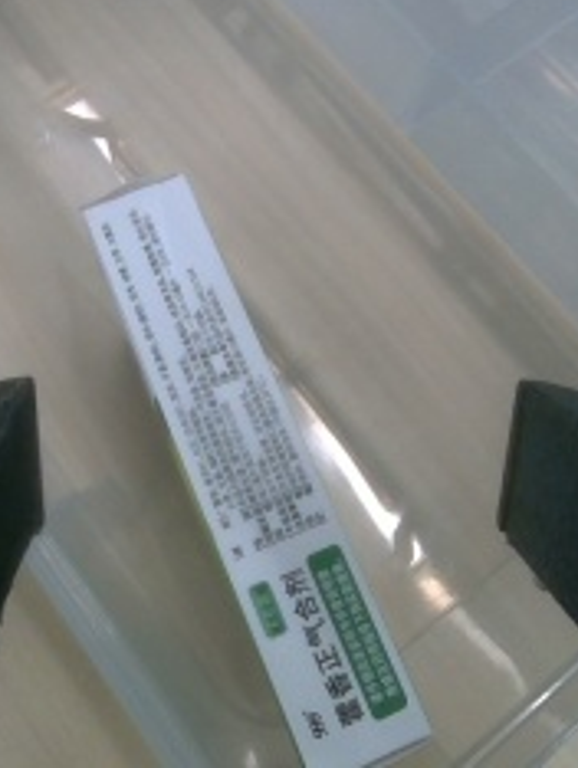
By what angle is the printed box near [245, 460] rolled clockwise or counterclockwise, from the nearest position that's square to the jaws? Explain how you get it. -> Ends: upper [129, 186]; lower [373, 764]
Axis, lower to upper (right, down, forward): [-0.40, -0.90, 0.16]
Fingers: [-0.11, -0.32, 0.94]
Result: CCW by 26°.
